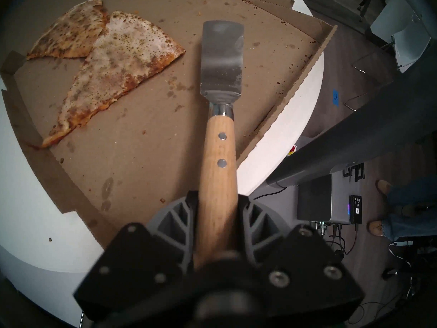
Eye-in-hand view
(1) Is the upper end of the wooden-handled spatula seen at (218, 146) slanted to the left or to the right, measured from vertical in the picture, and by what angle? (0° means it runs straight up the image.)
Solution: 2° right
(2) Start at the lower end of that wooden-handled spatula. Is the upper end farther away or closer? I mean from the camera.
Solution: farther away
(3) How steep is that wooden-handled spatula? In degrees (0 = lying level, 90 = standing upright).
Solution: 12°
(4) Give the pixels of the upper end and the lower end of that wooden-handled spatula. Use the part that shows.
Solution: (223, 20) and (214, 269)
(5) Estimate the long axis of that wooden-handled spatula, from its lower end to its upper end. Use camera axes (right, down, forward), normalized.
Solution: (0.03, -0.89, 0.45)
